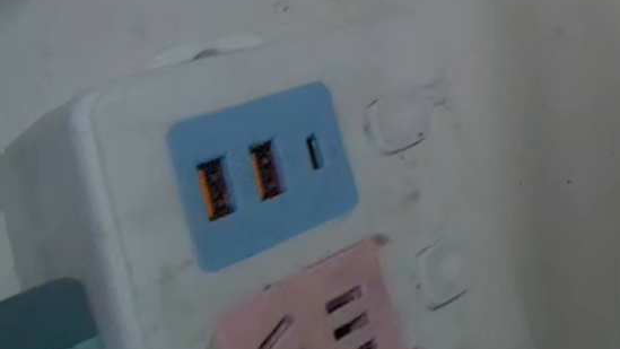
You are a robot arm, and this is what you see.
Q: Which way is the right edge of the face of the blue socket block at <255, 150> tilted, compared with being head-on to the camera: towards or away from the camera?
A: Away from the camera
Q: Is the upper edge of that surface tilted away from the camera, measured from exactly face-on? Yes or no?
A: Yes
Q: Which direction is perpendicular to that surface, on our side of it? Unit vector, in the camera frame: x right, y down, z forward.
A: (0.49, -0.30, -0.82)
